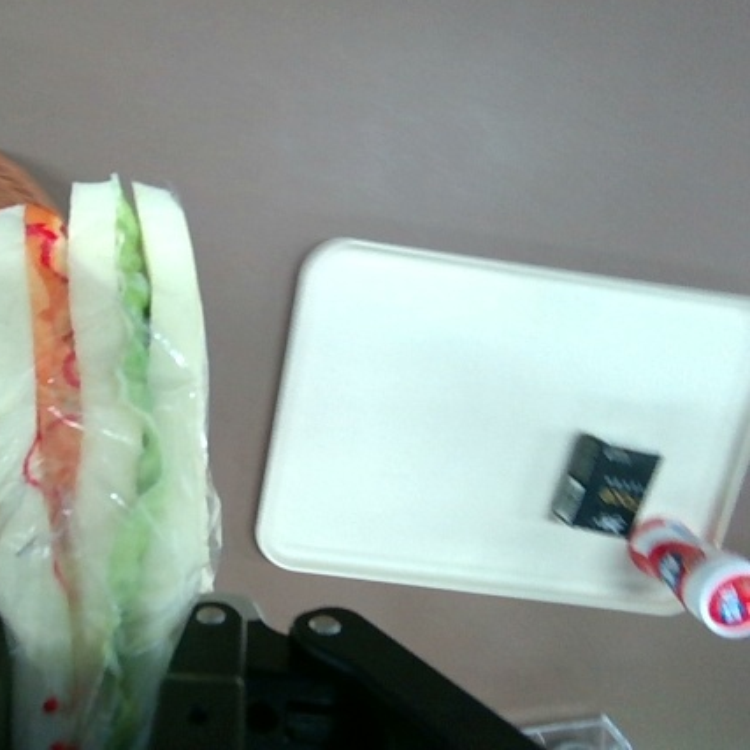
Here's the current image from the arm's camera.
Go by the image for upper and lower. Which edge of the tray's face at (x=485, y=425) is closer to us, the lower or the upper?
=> Upper.
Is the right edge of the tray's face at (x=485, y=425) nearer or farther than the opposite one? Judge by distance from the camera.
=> Farther.
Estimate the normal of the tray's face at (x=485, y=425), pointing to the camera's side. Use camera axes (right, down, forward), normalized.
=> [0.28, 0.24, -0.93]
